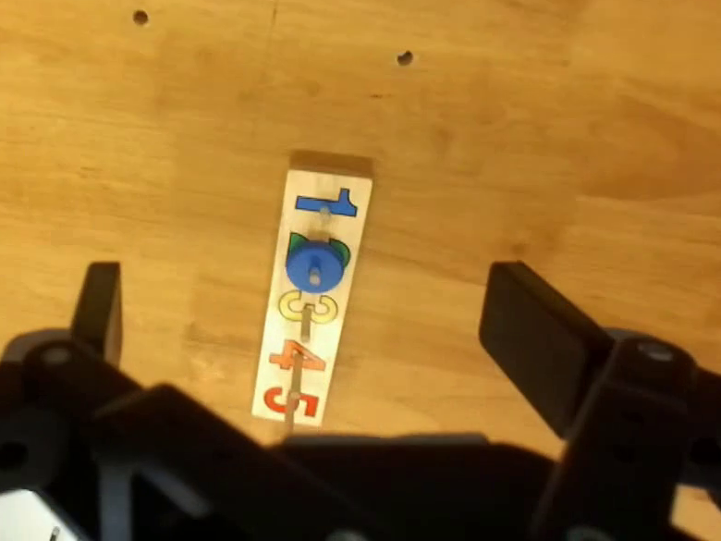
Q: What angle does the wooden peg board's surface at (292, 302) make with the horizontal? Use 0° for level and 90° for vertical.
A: 1°
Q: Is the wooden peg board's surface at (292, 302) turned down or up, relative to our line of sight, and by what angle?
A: 37° down
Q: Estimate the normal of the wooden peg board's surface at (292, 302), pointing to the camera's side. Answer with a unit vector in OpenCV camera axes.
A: x=0.03, y=0.56, z=-0.83
